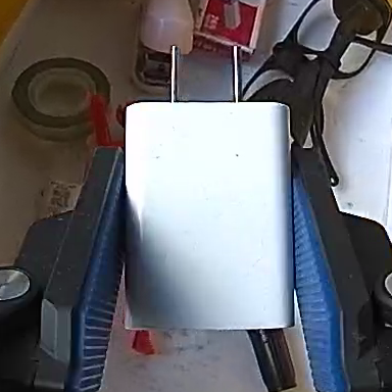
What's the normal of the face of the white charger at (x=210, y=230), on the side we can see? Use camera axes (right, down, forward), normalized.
x=0.00, y=0.01, z=-1.00
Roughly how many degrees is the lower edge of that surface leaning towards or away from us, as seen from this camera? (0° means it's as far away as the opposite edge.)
4 deg away.
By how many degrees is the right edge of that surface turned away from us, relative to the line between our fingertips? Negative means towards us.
0
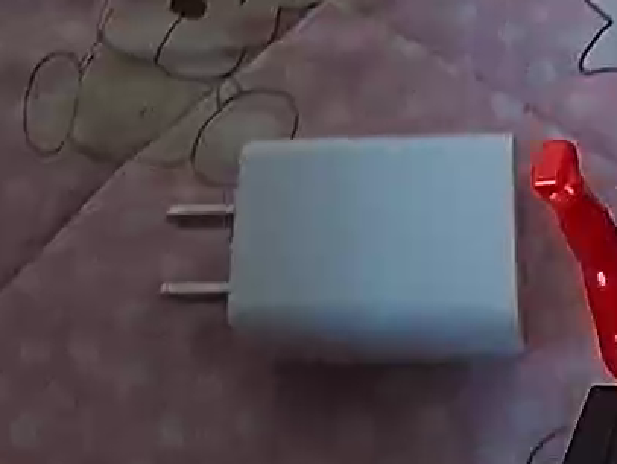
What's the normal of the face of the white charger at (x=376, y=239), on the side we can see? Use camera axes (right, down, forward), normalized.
x=-0.23, y=-0.33, z=-0.91
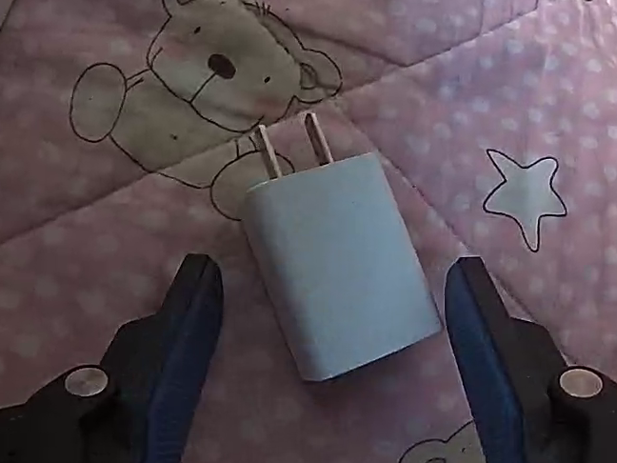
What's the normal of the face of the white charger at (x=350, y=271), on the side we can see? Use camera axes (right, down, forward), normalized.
x=0.12, y=-0.08, z=-0.99
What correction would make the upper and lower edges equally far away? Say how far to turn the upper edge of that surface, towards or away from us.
Turn it 1 deg towards us.
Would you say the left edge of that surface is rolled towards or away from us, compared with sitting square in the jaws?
Towards.
